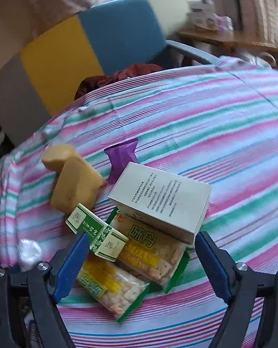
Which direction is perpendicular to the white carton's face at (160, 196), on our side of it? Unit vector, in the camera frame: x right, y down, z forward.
x=-0.29, y=-0.54, z=-0.79
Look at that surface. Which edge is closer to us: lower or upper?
Lower.
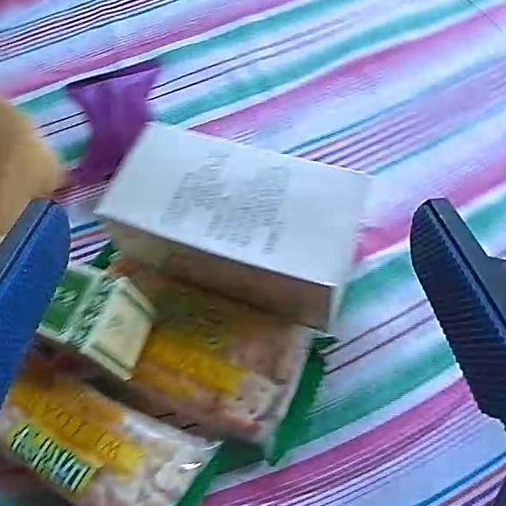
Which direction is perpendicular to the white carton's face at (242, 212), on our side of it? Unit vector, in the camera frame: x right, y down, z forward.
x=-0.10, y=-0.42, z=-0.90
